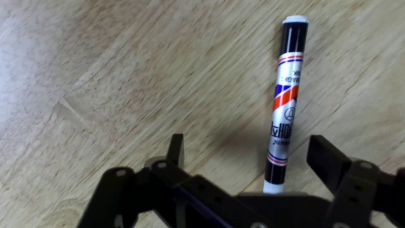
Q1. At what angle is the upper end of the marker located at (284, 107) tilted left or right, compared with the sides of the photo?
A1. 8° right

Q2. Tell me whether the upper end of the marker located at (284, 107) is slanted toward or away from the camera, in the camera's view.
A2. toward the camera

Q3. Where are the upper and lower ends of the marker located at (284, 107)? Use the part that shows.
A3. (298, 15) and (271, 194)

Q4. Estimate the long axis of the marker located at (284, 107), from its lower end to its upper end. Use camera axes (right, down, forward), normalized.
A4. [0.06, -0.97, -0.25]

